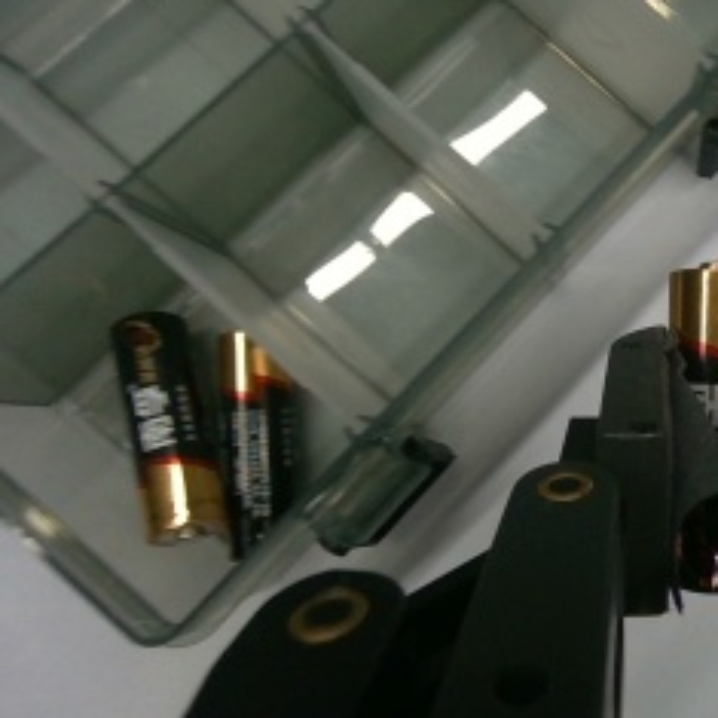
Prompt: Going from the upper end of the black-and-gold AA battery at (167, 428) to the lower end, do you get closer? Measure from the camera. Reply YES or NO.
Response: YES

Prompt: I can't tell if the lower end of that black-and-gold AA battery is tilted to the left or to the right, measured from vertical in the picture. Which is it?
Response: right

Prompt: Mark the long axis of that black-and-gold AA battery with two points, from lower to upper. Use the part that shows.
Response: (190, 542) and (144, 314)

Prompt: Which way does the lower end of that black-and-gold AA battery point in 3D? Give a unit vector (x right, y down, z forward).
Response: x=0.24, y=0.91, z=-0.34

